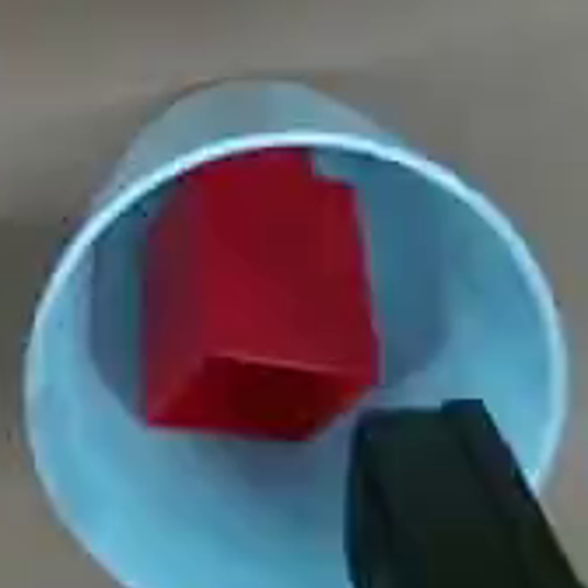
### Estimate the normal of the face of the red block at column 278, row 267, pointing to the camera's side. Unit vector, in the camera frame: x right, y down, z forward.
x=0.27, y=-0.40, z=-0.87

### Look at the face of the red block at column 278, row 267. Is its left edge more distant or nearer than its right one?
nearer

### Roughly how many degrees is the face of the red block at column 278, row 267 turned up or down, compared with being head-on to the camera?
up by 26 degrees

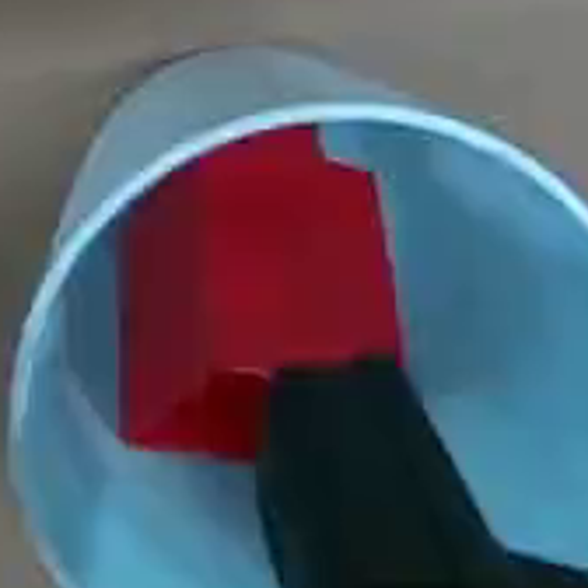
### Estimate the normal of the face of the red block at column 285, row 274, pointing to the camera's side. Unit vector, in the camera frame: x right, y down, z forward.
x=0.26, y=-0.47, z=-0.84

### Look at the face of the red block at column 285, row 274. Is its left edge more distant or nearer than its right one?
nearer

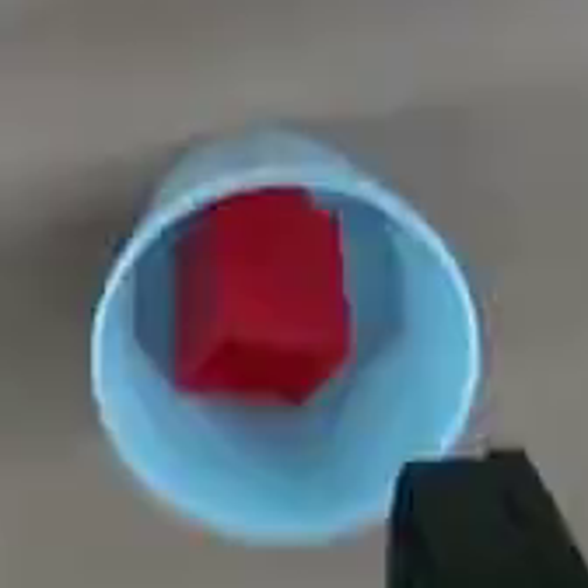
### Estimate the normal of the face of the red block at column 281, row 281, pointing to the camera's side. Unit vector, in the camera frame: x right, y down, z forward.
x=0.29, y=-0.32, z=-0.90

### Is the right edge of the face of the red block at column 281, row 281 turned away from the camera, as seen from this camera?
yes

